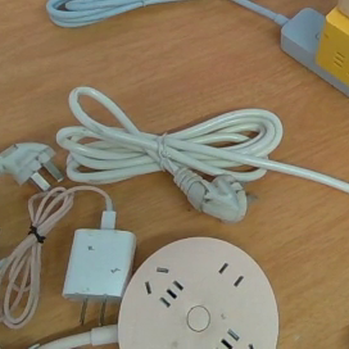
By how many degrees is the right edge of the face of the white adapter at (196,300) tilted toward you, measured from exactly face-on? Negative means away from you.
2
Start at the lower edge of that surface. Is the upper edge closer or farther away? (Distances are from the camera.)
Farther away.
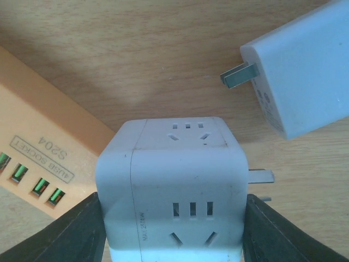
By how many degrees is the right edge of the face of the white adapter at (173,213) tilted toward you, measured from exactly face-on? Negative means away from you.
1
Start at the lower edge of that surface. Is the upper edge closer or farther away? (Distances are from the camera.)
Closer.
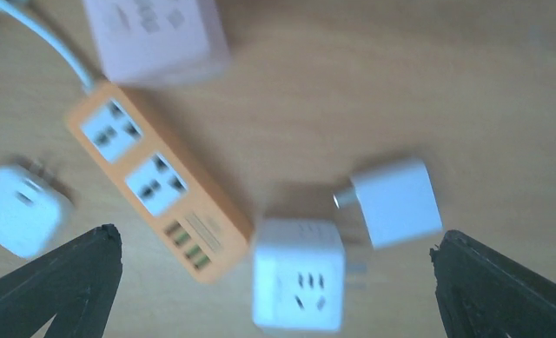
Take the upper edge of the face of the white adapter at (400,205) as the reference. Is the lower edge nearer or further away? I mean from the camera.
Further away.
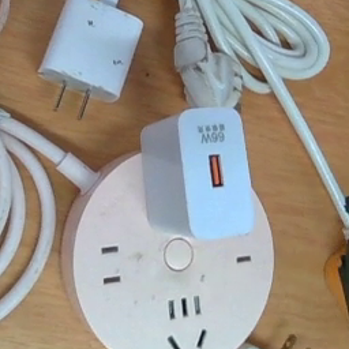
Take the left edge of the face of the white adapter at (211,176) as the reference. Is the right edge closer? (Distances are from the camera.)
No.
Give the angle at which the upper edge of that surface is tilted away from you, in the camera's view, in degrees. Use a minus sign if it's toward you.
3
